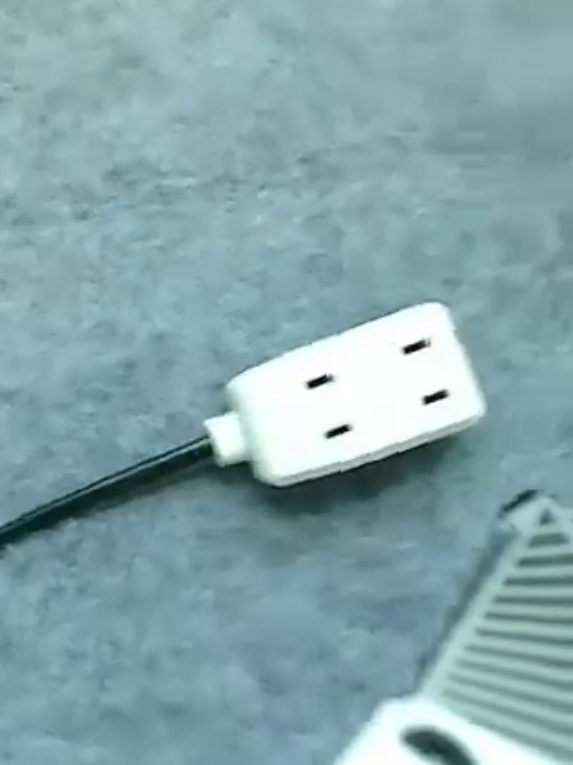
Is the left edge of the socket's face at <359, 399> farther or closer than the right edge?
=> closer
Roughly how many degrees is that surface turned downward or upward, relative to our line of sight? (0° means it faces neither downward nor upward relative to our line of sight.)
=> up by 2°
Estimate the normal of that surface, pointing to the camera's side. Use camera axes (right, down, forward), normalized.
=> x=0.13, y=-0.06, z=-0.99
